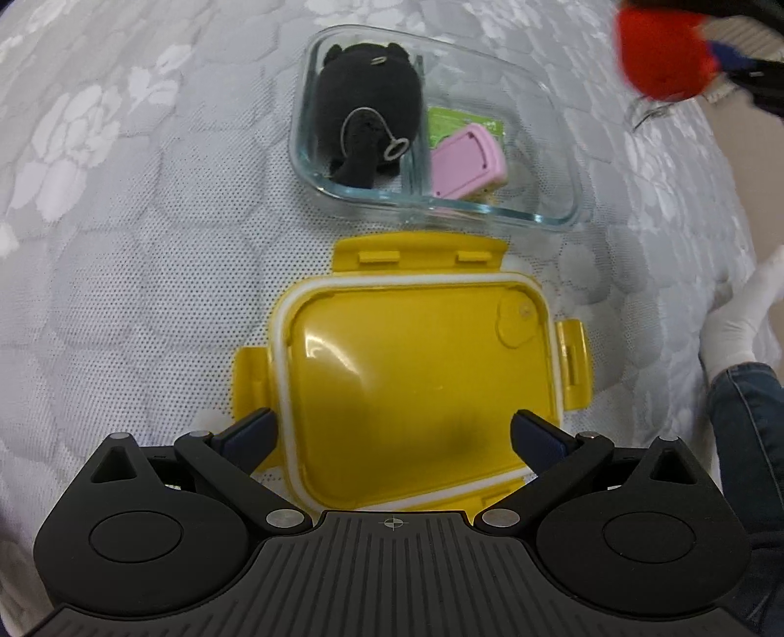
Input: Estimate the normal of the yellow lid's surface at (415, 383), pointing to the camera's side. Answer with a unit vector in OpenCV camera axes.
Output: x=0.28, y=-0.16, z=-0.95
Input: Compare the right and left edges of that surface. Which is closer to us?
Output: the left edge
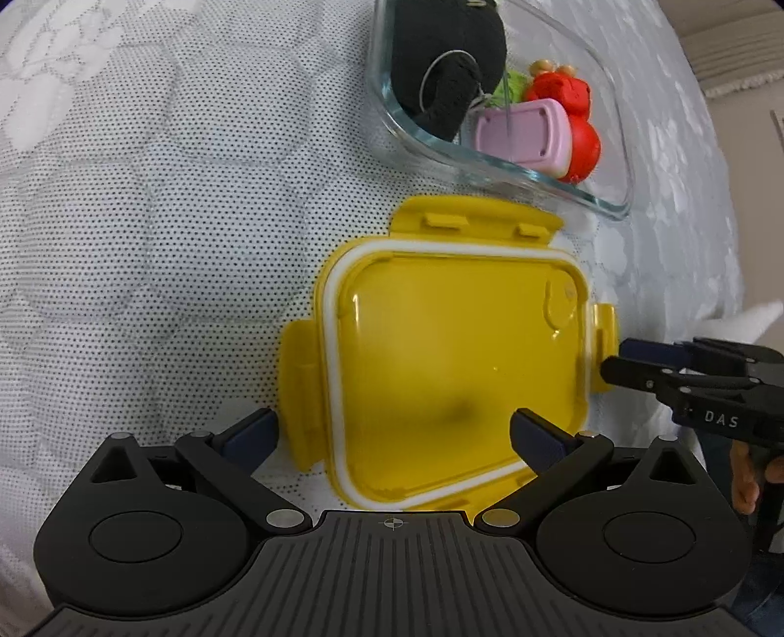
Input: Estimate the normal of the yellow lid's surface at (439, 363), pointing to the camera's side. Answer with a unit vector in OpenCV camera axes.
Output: x=0.41, y=0.01, z=-0.91
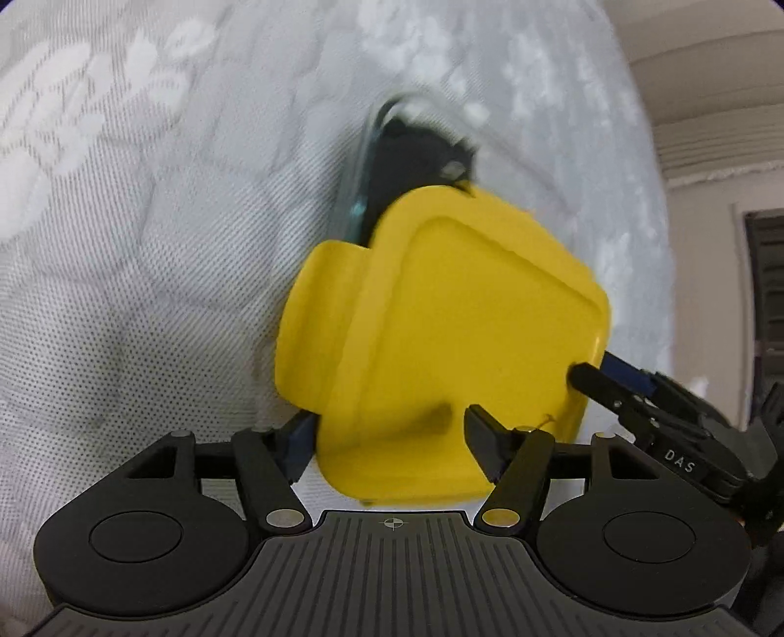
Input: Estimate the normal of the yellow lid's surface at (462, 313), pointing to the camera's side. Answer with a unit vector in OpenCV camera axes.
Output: x=0.47, y=0.26, z=-0.84
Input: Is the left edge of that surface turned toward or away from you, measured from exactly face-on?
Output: toward me
